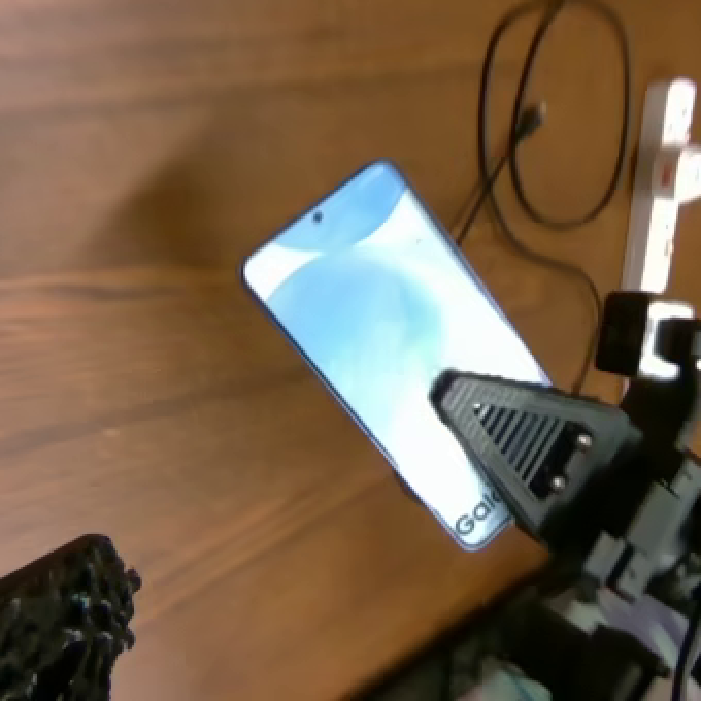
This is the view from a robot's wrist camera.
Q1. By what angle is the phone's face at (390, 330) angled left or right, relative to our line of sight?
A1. Right by 17°.

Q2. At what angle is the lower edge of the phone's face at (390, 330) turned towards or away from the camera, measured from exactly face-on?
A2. Away by 5°.

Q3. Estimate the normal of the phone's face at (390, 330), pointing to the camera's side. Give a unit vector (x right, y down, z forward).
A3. (0.24, 0.12, -0.96)

